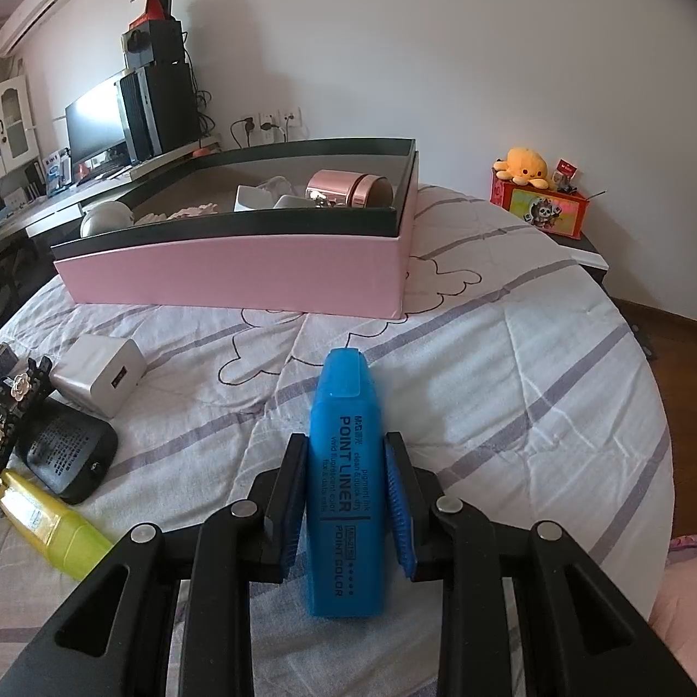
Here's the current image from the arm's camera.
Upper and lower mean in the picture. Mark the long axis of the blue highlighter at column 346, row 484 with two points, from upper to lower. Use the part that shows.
column 348, row 347 and column 344, row 619
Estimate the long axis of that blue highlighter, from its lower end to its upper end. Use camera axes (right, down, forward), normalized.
(0.01, -0.75, 0.66)
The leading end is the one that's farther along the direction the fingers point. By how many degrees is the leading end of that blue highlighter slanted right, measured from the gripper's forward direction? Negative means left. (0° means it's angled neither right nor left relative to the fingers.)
1
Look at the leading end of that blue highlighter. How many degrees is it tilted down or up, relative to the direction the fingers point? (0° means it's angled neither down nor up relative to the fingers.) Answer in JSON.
{"direction": "up", "degrees": 36}
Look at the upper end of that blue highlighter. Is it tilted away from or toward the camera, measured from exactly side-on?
Away
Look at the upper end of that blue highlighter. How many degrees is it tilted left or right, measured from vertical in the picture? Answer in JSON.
{"direction": "right", "degrees": 1}
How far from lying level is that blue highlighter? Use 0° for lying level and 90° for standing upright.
5°
